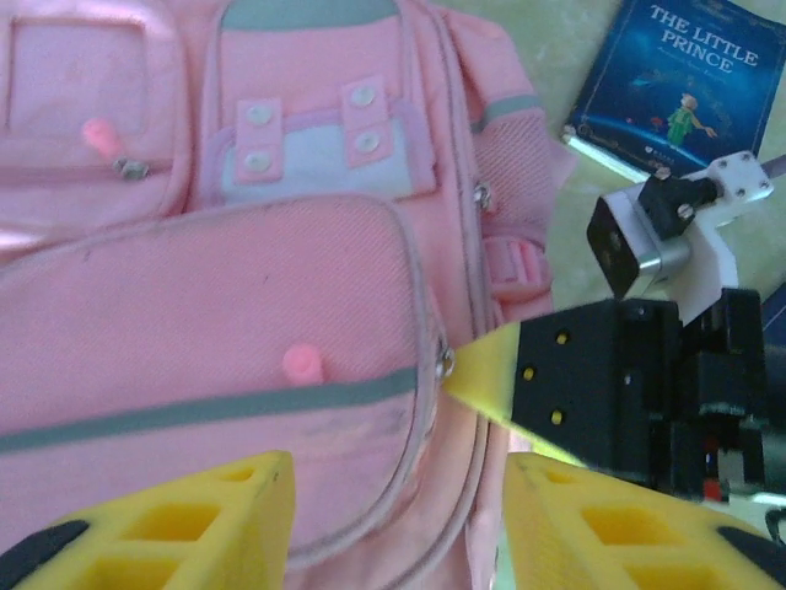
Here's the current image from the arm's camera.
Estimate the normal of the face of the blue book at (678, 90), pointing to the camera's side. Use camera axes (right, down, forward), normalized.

(0.13, -0.29, -0.95)

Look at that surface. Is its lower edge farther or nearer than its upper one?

Nearer.

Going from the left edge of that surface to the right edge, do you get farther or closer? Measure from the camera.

Farther.

